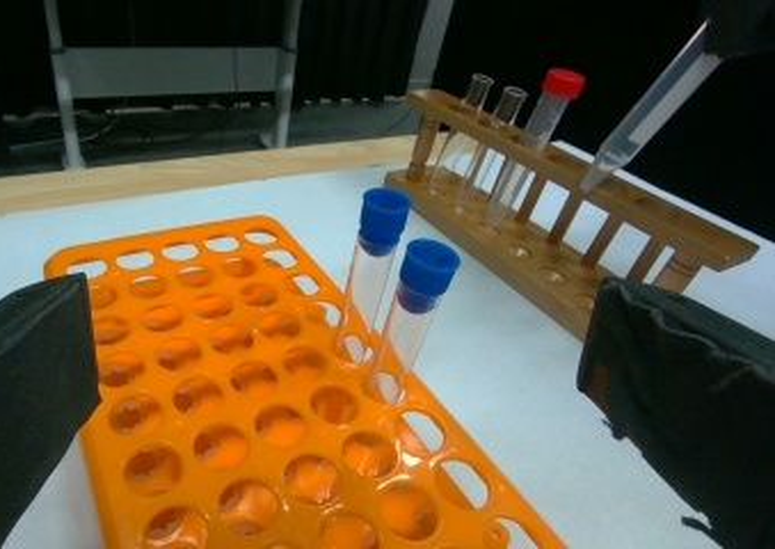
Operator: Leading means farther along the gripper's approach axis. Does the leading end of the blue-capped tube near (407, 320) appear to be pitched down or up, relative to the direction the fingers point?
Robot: Down.
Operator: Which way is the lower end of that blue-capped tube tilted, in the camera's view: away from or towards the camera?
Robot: Away.
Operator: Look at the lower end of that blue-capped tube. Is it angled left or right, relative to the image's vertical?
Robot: Left.
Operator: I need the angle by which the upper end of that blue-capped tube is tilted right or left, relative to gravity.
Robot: 1 degree right.
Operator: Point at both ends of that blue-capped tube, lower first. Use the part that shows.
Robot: (378, 400) and (437, 241)
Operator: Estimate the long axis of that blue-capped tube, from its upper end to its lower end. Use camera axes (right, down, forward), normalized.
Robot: (-0.21, 0.73, 0.65)
